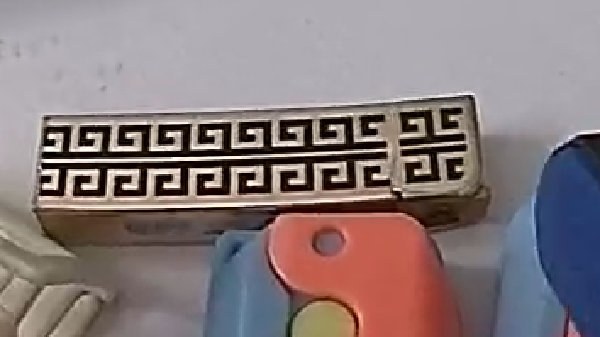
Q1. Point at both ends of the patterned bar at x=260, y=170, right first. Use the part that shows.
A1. x=483, y=140 and x=35, y=189

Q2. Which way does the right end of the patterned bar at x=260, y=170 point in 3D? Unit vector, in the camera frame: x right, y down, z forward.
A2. (0.99, -0.11, 0.01)

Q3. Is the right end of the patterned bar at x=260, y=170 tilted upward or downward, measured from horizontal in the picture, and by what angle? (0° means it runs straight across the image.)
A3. Upward by 6°.

